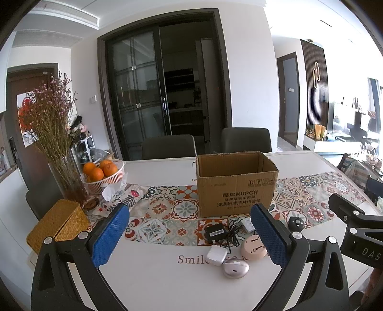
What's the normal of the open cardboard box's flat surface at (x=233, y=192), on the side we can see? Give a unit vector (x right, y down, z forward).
[-0.04, 0.41, -0.91]
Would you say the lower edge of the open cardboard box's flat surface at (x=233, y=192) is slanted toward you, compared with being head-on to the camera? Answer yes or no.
No.
